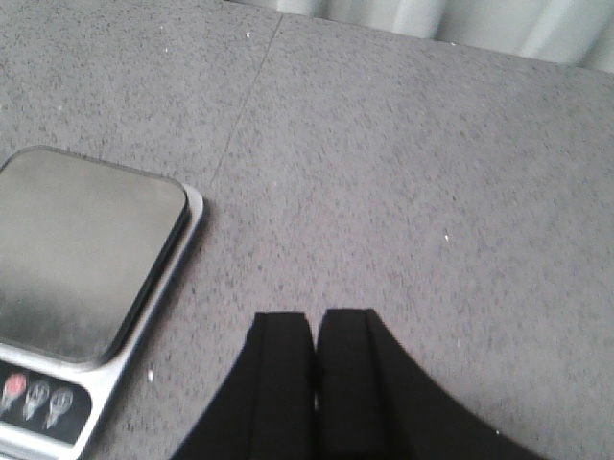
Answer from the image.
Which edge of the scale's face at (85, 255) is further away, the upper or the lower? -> Upper
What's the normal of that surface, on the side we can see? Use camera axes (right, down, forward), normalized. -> [0.08, -0.51, -0.85]
